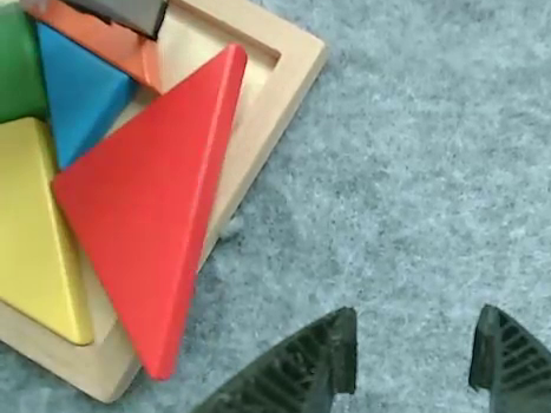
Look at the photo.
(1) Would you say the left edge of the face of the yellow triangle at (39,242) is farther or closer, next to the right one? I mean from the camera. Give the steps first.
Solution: Normal (right, down, forward): x=-0.21, y=-0.15, z=-0.97
Result: Farther.
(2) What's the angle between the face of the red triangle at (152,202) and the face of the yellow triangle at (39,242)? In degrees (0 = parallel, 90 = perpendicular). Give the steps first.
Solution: Normal (right, down, forward): x=-0.45, y=-0.24, z=-0.86
Other normal: x=-0.21, y=-0.15, z=-0.97
Result: 16 degrees.
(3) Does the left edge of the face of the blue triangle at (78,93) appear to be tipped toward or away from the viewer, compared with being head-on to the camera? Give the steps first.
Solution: Normal (right, down, forward): x=-0.22, y=-0.17, z=-0.96
Result: Away from the viewer.
